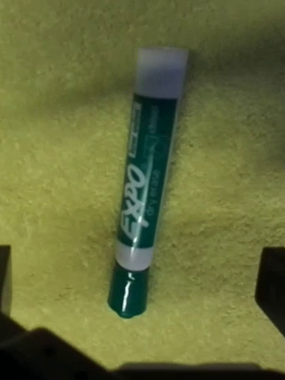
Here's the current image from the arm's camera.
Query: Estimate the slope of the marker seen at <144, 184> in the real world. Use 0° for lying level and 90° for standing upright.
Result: 0°.
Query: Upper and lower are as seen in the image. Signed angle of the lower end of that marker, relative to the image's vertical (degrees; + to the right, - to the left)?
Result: -8
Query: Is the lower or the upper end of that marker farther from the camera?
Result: Lower.
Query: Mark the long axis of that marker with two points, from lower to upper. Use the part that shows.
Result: <126, 317> and <163, 47>
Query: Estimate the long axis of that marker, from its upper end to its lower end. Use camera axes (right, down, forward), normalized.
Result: (-0.12, 0.91, 0.40)
